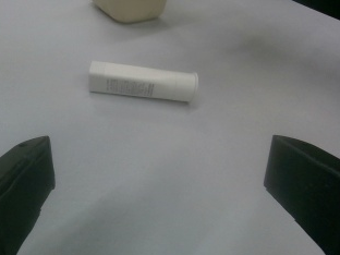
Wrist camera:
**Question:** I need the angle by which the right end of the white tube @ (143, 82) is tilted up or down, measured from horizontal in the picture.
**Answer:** 7° down

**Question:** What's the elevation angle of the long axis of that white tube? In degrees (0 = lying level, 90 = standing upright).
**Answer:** 3°

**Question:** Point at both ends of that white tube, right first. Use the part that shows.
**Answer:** (197, 89) and (89, 76)

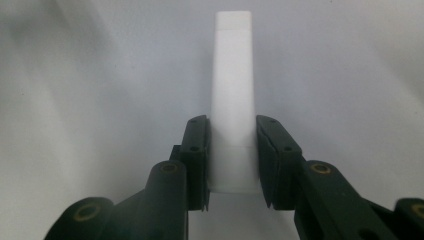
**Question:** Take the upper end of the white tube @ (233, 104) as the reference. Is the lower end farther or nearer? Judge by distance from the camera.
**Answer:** Nearer

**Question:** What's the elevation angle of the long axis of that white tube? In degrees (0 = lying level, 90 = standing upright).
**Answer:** 1°

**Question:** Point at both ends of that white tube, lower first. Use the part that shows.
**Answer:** (233, 192) and (232, 11)

